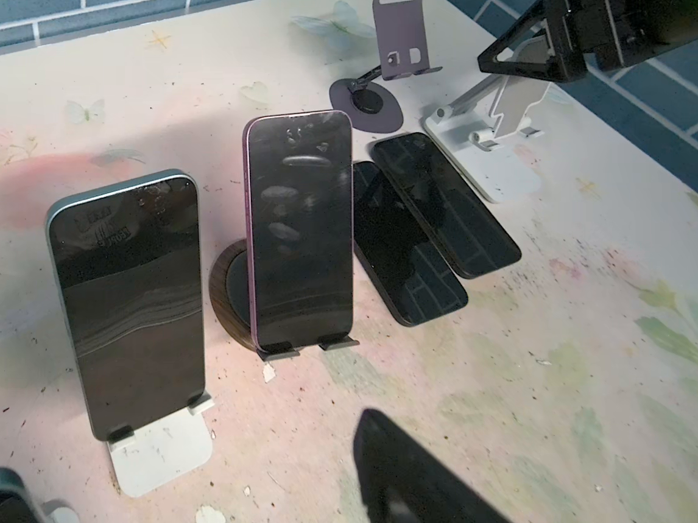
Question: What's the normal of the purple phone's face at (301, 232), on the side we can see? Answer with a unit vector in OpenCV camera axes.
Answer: [0.53, 0.30, -0.79]

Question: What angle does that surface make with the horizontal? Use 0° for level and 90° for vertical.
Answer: 43°

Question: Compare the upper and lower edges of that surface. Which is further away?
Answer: the lower edge

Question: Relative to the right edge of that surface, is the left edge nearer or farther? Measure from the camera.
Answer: nearer

